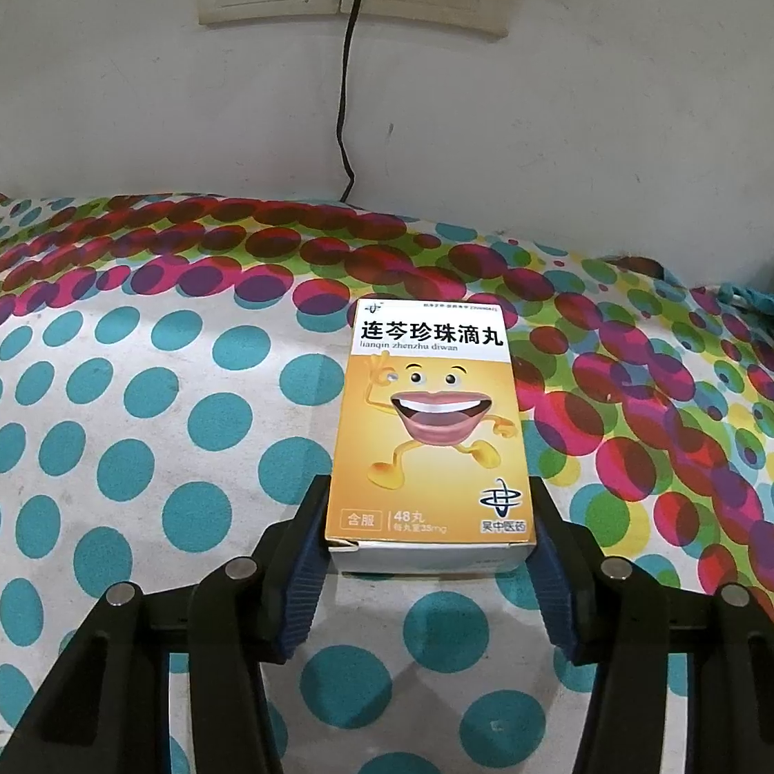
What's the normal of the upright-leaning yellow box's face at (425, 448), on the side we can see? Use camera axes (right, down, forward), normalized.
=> x=0.01, y=-0.60, z=-0.80
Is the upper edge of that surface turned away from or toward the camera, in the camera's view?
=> Away
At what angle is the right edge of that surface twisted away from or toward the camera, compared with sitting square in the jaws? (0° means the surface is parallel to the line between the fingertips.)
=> Away by 4 degrees
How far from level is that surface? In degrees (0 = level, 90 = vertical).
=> 4 degrees
